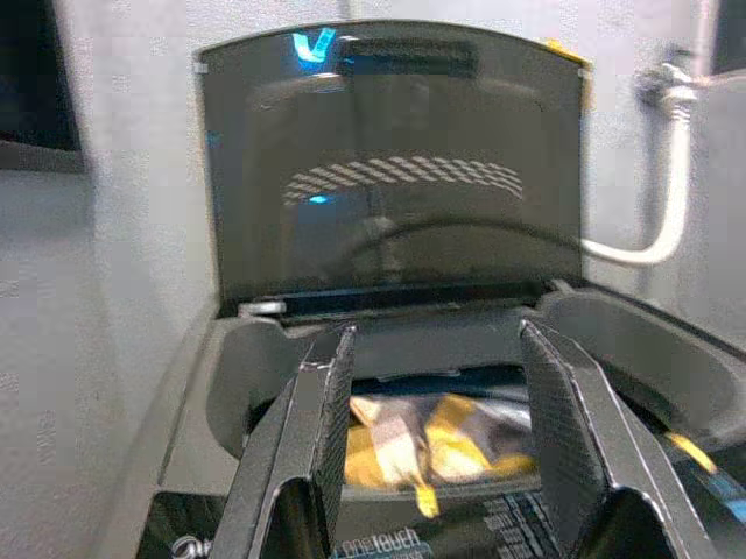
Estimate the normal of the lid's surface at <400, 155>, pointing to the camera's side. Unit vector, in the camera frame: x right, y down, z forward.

x=0.22, y=0.26, z=-0.94

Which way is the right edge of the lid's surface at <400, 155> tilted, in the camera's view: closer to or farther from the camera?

Farther from the camera

